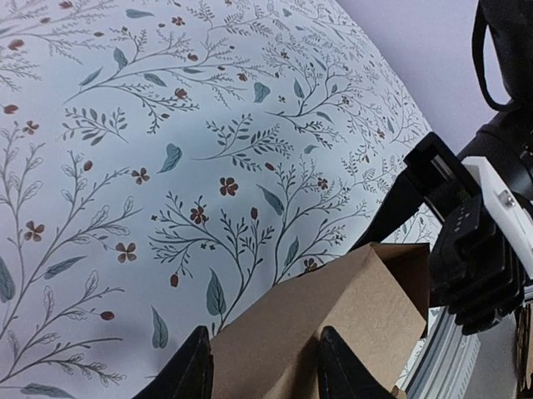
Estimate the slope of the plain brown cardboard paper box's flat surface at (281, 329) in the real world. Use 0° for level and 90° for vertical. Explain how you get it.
Normal (right, down, forward): (-0.61, -0.79, 0.03)
Up: (0.52, -0.35, -0.78)
Result: 87 degrees.
